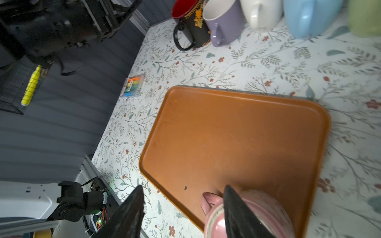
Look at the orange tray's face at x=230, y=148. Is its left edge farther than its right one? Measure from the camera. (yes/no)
Yes
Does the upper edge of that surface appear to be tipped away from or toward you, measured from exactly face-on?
Away
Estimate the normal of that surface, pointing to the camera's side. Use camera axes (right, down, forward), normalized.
[-0.53, -0.32, -0.78]
